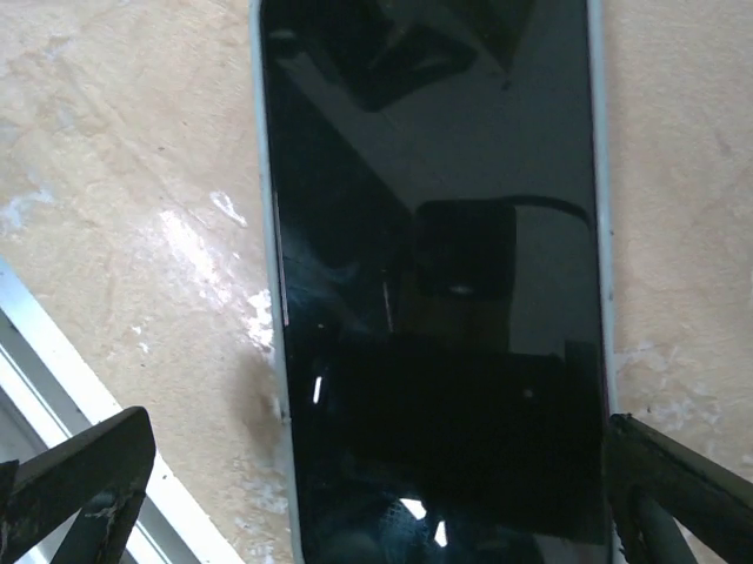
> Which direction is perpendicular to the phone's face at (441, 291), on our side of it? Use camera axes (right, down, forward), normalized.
[-0.10, 0.04, -0.99]
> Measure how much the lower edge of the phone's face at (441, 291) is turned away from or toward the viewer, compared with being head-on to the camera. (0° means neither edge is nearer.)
Away by 3 degrees.
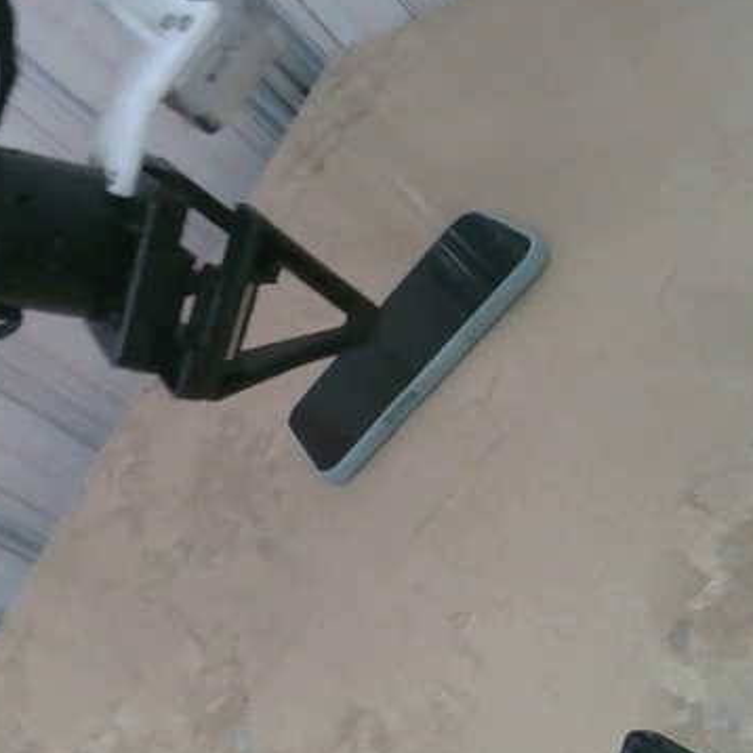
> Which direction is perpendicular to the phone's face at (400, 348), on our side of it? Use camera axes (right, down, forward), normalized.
[-0.64, -0.52, -0.57]
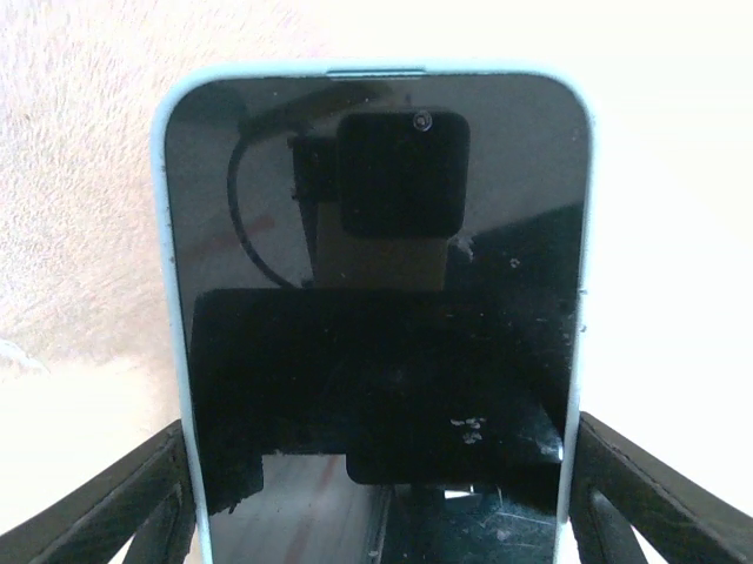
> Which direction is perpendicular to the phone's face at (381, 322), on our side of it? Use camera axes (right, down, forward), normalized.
[0.01, 0.21, -0.98]
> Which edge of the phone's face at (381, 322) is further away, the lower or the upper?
Lower.
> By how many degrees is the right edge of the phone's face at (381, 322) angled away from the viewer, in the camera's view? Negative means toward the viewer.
1
